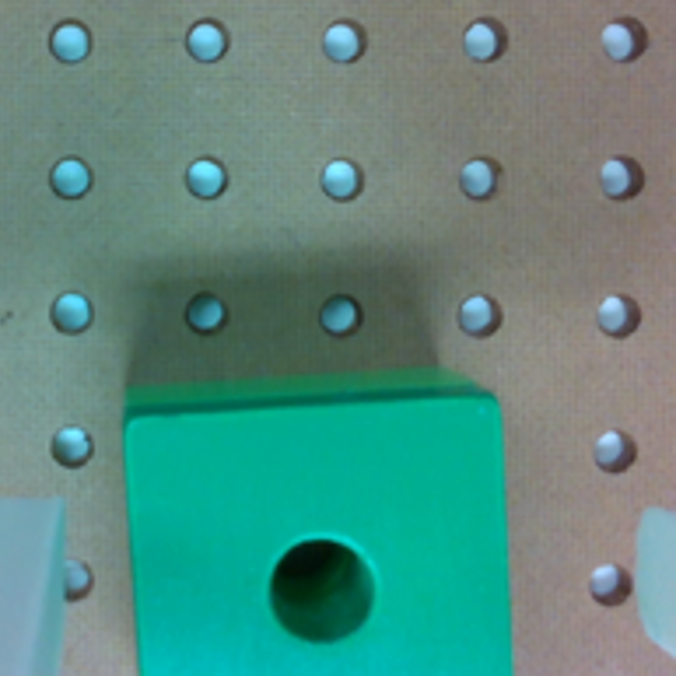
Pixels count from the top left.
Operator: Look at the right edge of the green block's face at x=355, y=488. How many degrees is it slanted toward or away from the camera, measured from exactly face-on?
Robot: 12° away
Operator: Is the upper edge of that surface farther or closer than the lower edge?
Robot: Closer
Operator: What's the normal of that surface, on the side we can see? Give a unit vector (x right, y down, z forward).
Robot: [0.19, 0.13, -0.97]
